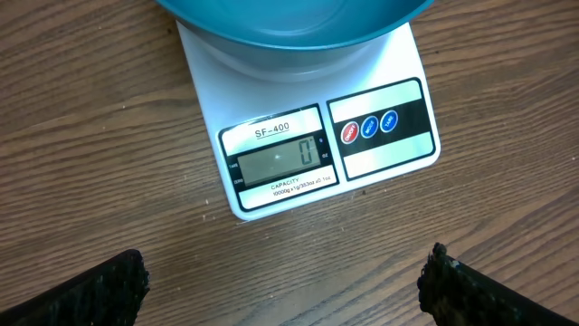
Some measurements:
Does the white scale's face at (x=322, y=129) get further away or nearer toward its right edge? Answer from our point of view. further away
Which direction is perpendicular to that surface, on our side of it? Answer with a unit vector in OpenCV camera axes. x=0.12, y=0.05, z=-0.99
